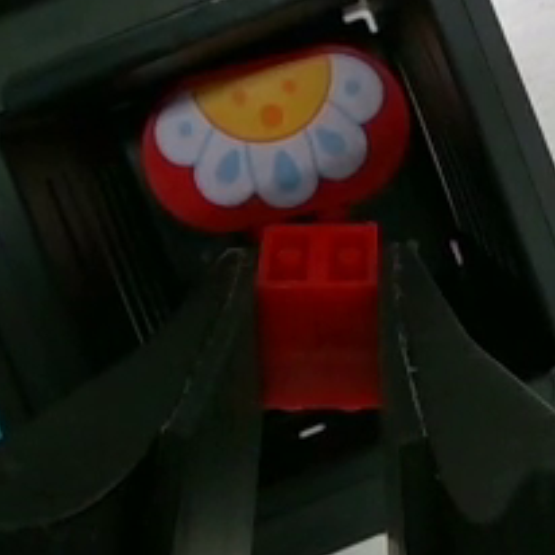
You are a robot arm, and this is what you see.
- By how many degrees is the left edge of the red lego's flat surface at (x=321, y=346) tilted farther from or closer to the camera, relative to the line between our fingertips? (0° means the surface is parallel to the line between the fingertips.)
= Closer to the camera by 7°.
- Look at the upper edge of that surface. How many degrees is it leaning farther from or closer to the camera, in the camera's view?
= Closer to the camera by 28°.
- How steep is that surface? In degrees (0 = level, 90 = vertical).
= 14°.
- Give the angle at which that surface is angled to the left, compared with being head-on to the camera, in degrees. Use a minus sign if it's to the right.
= -6
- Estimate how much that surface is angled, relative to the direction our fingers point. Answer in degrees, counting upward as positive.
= 33
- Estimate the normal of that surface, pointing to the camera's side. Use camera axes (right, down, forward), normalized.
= x=0.05, y=0.41, z=-0.91
